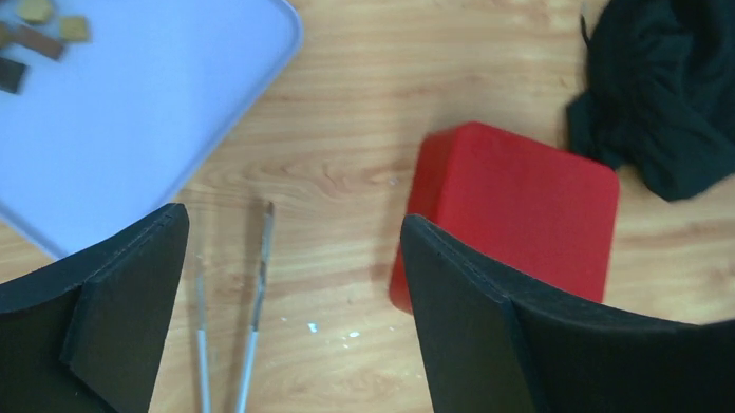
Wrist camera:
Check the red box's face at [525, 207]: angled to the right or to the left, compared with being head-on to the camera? right
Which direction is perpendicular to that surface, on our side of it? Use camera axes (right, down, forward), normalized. x=0.36, y=-0.02, z=-0.93
